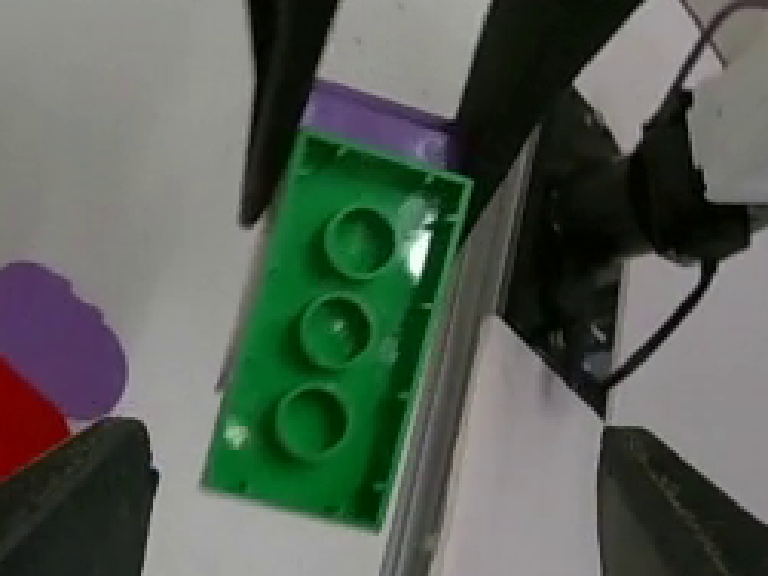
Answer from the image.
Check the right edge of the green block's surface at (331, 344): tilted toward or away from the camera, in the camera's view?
away
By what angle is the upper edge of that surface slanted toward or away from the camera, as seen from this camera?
away by 8°
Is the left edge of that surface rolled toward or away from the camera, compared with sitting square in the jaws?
toward
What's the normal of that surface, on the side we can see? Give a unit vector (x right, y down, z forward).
x=0.19, y=-0.18, z=-0.96
